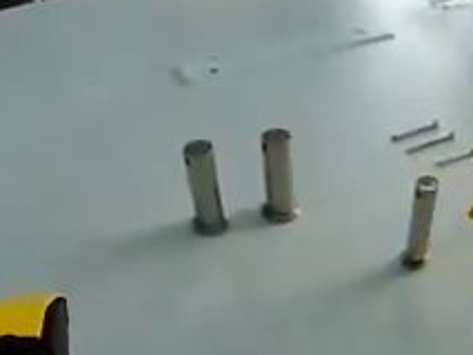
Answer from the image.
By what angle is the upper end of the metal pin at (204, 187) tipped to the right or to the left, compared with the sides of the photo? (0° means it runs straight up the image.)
to the left by 9 degrees
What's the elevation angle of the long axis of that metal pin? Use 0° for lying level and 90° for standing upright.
88 degrees
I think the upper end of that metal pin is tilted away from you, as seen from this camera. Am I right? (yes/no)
no
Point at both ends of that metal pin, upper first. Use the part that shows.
(197, 140) and (212, 235)
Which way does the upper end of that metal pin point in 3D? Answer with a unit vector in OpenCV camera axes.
(-0.09, -0.81, -0.58)
